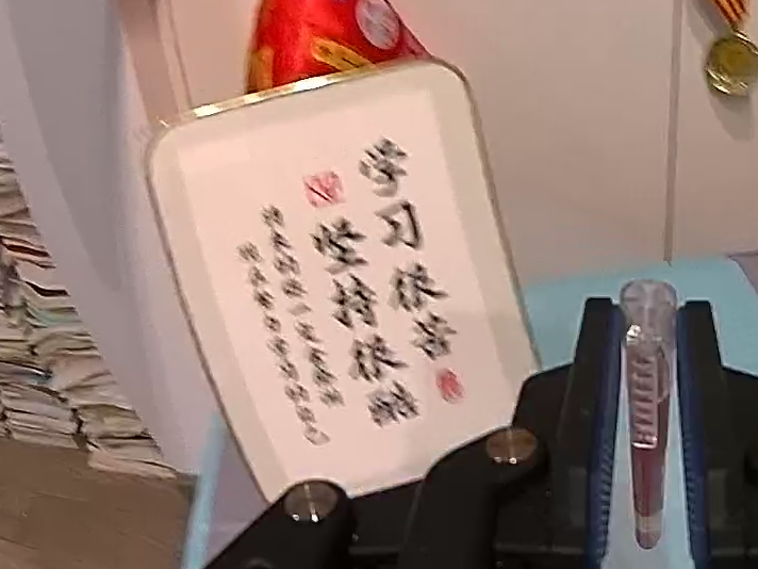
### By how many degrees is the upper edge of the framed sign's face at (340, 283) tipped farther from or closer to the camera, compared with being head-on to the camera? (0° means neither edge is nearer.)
11 degrees closer.

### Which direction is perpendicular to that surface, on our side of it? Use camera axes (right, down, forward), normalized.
x=0.09, y=0.18, z=-0.98

